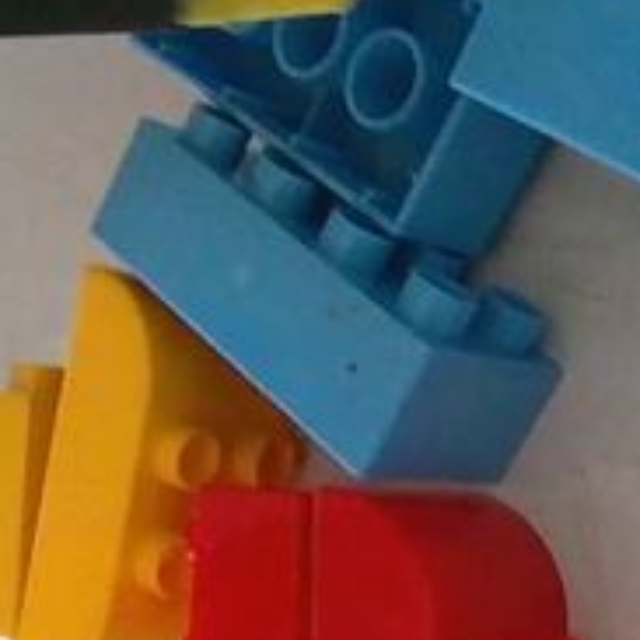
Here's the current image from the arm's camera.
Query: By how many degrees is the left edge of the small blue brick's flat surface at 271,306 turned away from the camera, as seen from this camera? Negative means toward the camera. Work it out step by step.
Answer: Normal (right, down, forward): x=-0.63, y=-0.15, z=-0.76
Result: 42
